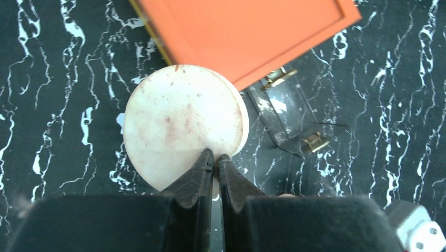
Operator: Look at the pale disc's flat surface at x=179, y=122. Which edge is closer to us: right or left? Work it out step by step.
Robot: Normal (right, down, forward): (-0.13, 0.08, -0.99)
Result: right
